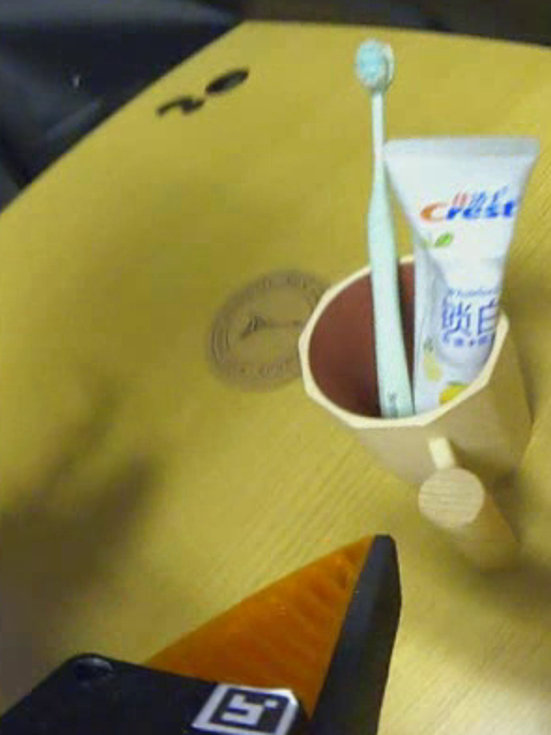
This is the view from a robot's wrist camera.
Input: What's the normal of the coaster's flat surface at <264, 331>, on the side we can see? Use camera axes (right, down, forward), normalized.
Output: [-0.45, -0.48, -0.75]
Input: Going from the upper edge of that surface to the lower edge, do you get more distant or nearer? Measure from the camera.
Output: nearer
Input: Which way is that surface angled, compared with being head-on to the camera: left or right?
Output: left
